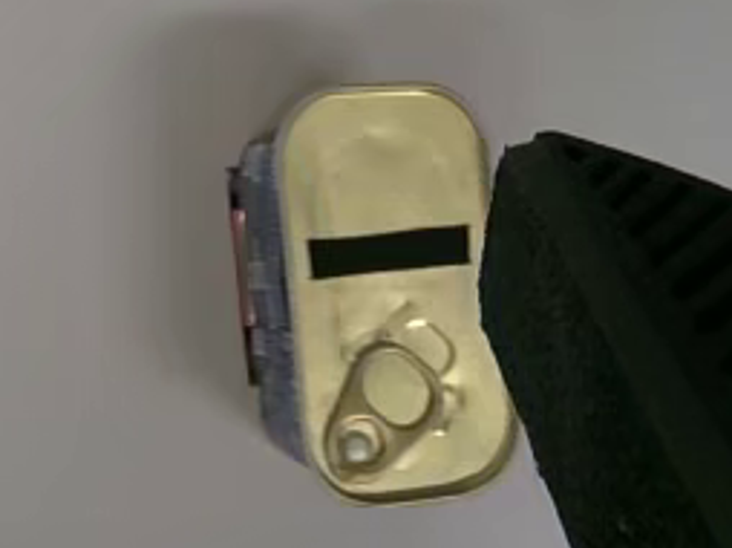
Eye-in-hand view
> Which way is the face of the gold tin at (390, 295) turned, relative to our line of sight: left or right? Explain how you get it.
Normal (right, down, forward): (0.36, -0.02, -0.93)
Result: Right.
